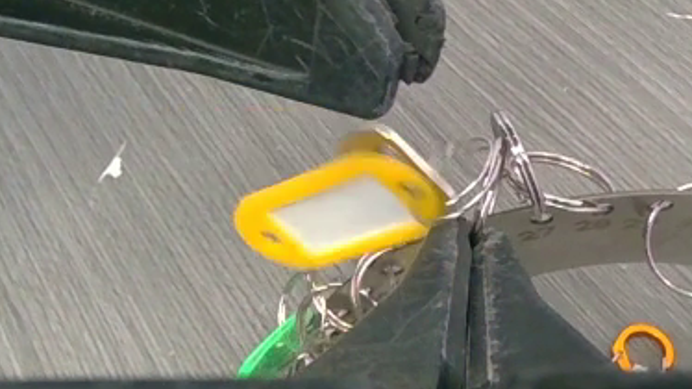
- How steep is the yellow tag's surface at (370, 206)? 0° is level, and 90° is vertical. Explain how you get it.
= Normal (right, down, forward): (-0.17, -0.28, -0.94)
Up: (-0.20, -0.52, -0.83)
Result: 15°
